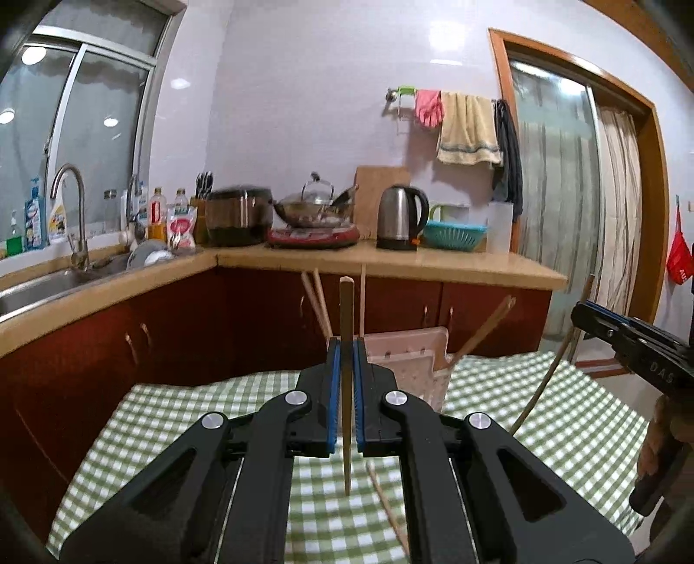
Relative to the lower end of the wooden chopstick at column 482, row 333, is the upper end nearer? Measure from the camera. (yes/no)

Yes

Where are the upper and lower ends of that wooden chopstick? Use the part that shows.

column 514, row 297 and column 448, row 366

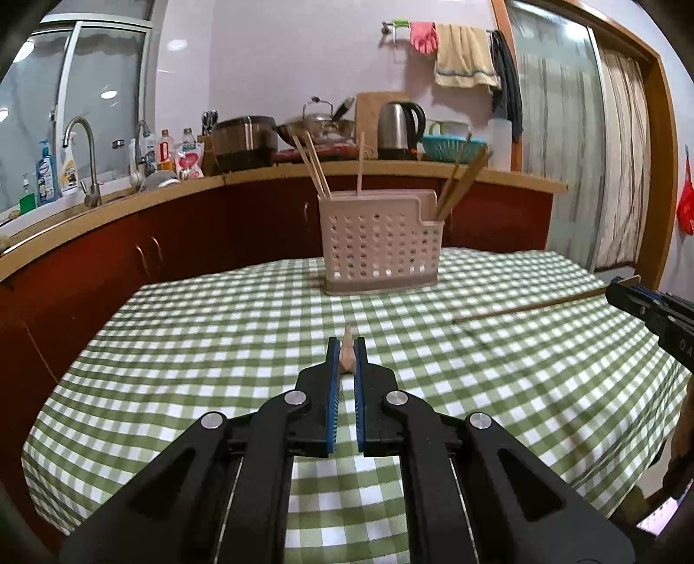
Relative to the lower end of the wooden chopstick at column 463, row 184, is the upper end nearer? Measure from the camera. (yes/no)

Yes

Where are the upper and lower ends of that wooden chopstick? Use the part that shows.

column 489, row 148 and column 437, row 220

